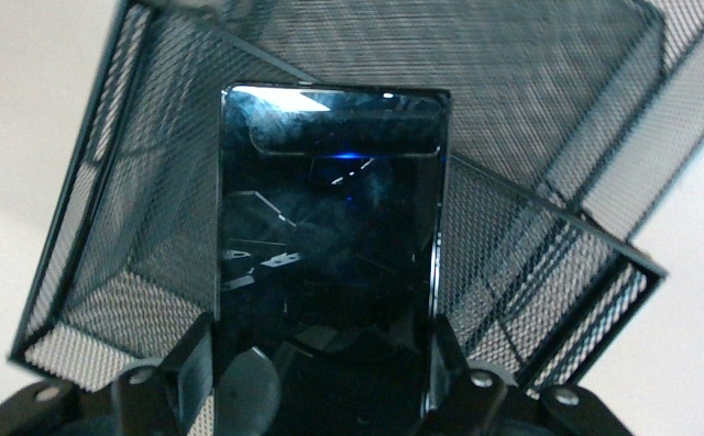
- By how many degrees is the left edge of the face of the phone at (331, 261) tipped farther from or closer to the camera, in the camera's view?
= 3° farther from the camera.
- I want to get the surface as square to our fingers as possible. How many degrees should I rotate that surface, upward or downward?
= Turn it 2° downward.
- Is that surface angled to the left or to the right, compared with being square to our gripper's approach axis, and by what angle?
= 0°.
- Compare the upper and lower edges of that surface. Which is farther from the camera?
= The lower edge.
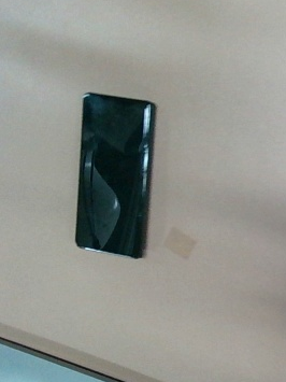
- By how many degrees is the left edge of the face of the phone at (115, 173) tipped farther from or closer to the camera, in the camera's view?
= 33° farther from the camera.
